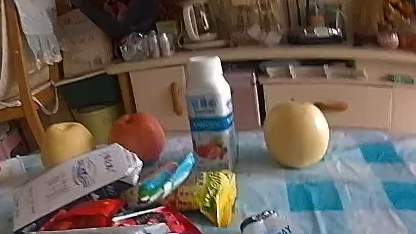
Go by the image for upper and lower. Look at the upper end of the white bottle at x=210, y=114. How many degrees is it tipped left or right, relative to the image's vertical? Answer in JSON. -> {"direction": "left", "degrees": 8}
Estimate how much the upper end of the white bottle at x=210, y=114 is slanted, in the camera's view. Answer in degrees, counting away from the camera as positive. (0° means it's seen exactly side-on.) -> -11
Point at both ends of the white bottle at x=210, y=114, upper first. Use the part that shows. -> x=201, y=56 and x=217, y=172
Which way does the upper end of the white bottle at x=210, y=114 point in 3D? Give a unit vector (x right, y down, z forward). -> [-0.12, -0.97, -0.20]
